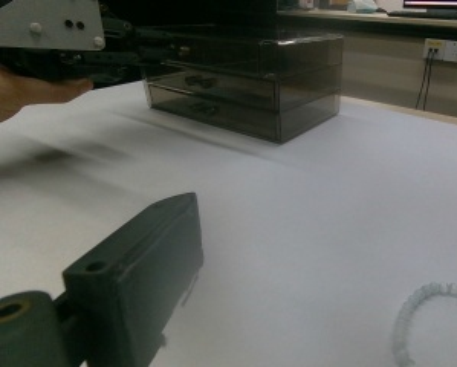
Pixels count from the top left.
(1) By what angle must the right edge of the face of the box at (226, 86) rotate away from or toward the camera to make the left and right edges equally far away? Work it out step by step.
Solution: Normal (right, down, forward): (-0.70, 0.42, -0.58)
Result: Turn it 47° away from the camera.
